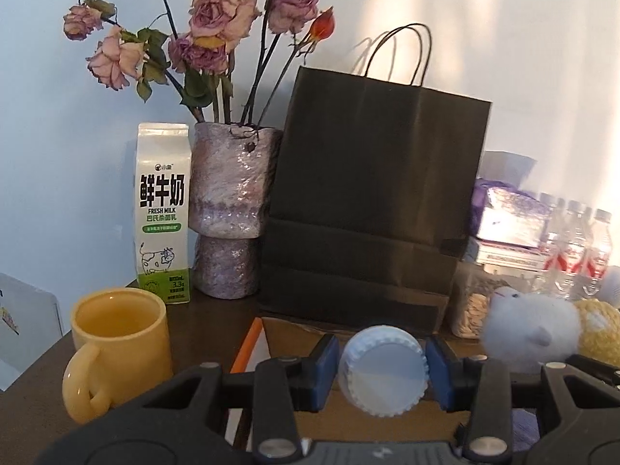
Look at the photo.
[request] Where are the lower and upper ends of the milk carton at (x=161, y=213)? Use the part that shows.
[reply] (x=164, y=304) and (x=166, y=123)
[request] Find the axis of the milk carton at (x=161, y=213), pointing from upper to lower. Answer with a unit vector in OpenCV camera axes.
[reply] (-0.09, 0.97, 0.23)
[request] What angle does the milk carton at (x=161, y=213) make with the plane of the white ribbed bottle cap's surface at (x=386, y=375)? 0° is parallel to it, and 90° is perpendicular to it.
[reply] 16 deg
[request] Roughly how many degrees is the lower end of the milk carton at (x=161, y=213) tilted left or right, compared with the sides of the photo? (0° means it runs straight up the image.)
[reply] left by 1 deg
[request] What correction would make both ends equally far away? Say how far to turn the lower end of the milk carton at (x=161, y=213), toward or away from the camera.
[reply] turn it toward the camera by 12 deg
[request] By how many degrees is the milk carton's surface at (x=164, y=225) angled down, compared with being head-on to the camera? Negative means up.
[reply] 14
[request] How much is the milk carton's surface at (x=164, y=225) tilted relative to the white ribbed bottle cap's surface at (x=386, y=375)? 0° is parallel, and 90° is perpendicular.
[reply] 41 deg
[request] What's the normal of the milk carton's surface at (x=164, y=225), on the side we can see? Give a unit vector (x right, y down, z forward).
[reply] (0.49, 0.27, -0.83)
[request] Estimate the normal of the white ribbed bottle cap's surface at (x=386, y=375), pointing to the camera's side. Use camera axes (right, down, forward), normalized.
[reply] (-0.11, -0.05, -0.99)
